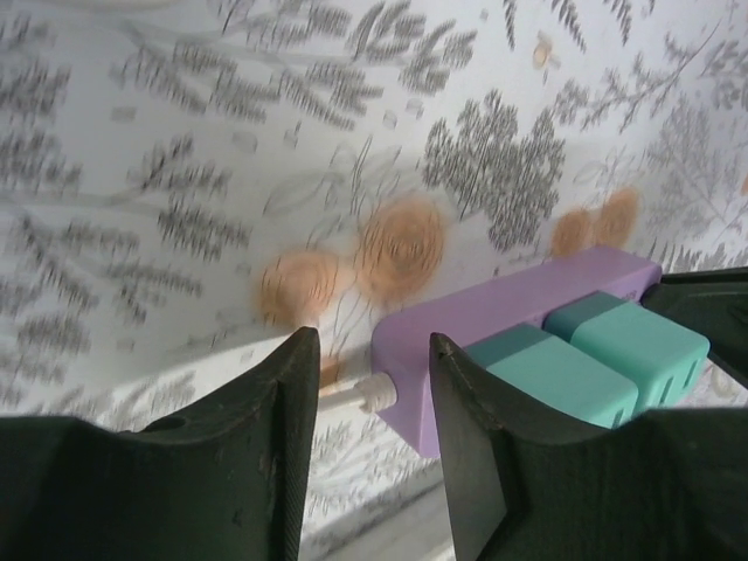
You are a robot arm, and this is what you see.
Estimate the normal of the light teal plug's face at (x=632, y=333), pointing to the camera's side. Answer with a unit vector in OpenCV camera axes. [0.02, -0.89, -0.46]
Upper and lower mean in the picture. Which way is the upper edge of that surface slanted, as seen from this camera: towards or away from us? away from us
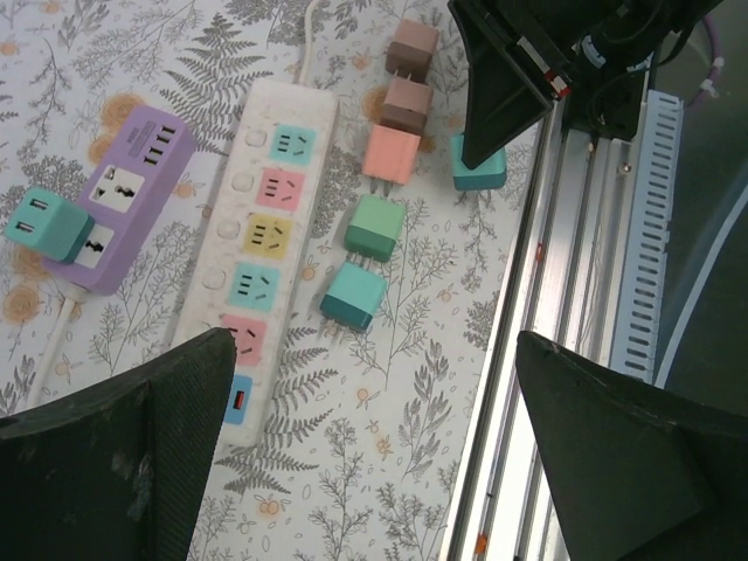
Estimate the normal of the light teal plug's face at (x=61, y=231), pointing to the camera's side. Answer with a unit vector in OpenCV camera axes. [0.93, 0.38, -0.04]
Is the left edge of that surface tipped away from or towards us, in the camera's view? towards us
